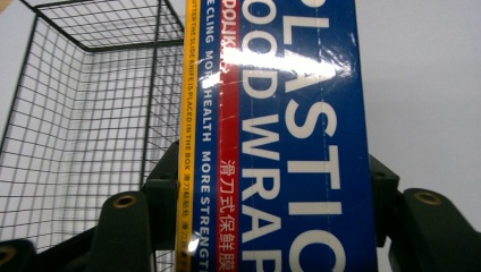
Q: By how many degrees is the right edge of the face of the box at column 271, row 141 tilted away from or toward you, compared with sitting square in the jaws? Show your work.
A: Normal (right, down, forward): [-0.01, -0.16, -0.99]
Line between the fingertips: [1.00, 0.01, 0.01]
Result: 1 degree toward
